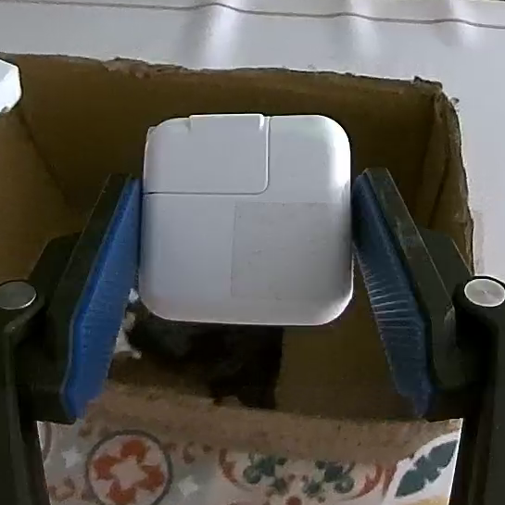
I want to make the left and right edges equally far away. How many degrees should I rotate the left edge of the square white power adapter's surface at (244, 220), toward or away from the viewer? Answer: turn it toward the viewer by 6°
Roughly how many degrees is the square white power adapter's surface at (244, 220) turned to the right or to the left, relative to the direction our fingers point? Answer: left by 7°
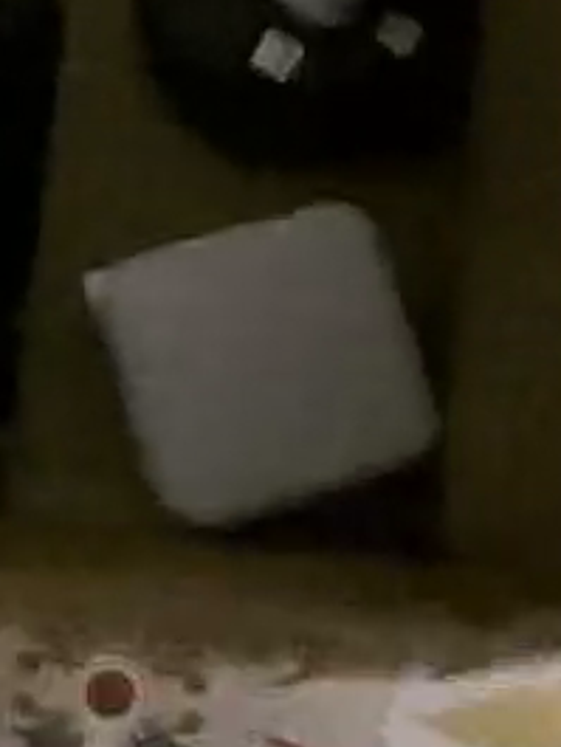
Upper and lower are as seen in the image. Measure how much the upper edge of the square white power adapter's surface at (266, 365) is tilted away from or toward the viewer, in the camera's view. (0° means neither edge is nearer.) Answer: 0°
